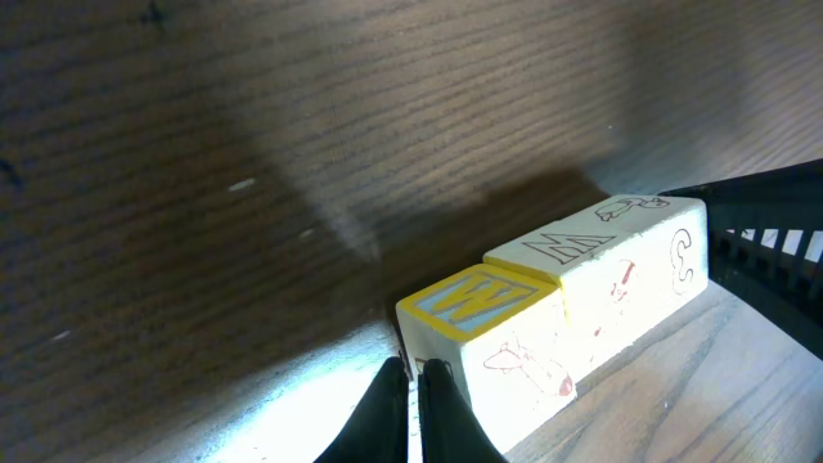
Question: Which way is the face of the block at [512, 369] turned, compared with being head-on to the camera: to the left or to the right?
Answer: To the right

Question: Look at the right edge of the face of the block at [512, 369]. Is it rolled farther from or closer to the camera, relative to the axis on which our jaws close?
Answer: Farther from the camera

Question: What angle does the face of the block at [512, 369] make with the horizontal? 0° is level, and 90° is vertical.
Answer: 3°

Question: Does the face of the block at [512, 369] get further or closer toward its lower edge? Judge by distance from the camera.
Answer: Further

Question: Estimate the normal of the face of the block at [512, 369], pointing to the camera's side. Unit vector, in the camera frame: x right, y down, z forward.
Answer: x=0.45, y=0.09, z=-0.89

